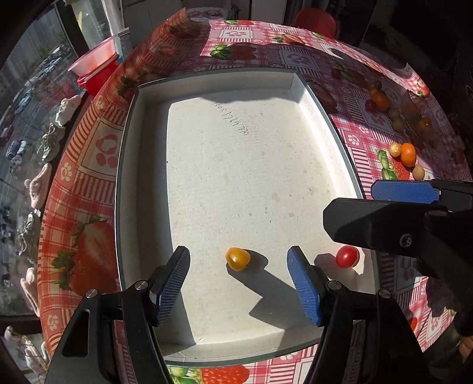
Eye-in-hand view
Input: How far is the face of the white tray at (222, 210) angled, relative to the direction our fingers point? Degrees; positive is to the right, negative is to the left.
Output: 2
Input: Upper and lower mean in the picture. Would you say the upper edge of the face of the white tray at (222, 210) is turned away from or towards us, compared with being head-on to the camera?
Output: away from us
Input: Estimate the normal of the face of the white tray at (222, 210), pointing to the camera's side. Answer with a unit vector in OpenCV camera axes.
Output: x=0.03, y=-0.34, z=-0.94
